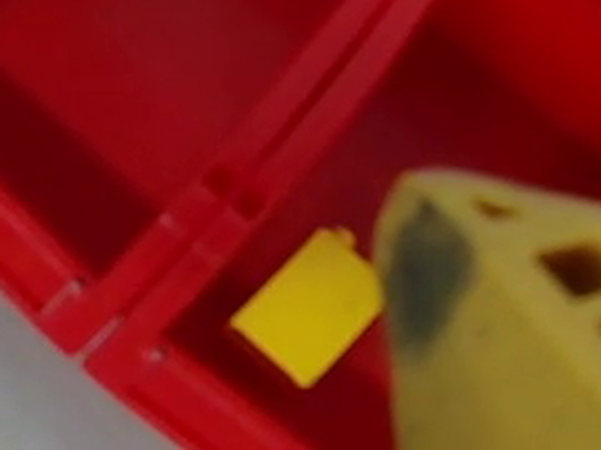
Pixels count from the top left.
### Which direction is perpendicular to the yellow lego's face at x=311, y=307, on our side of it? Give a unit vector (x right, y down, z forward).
[0.22, -0.13, -0.97]

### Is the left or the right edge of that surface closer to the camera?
left

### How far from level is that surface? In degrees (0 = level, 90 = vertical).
3 degrees

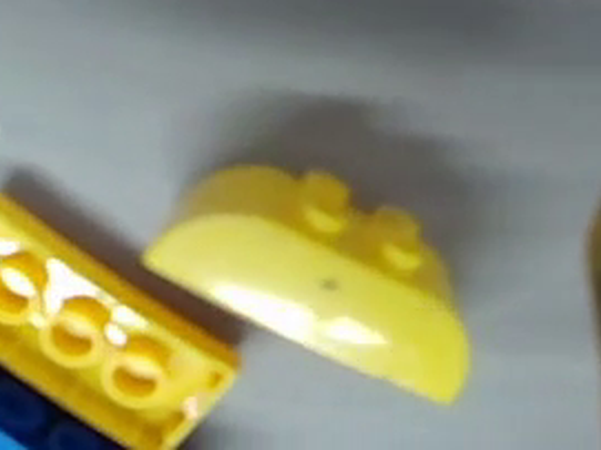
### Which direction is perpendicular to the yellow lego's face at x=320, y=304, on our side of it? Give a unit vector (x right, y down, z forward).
[-0.02, 0.30, -0.95]

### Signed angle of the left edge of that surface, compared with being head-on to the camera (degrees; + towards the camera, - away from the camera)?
0

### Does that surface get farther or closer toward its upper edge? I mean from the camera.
closer

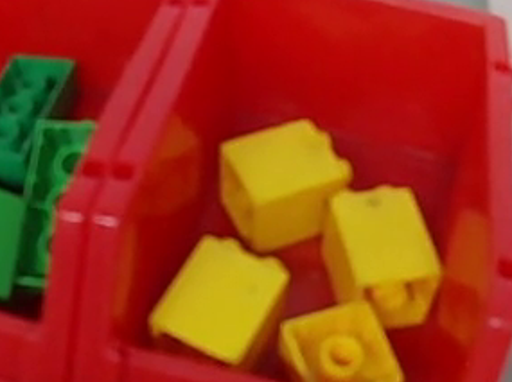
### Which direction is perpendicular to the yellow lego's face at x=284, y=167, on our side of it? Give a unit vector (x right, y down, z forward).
[0.05, -0.63, -0.77]

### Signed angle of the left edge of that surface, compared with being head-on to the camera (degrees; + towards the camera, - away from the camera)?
6

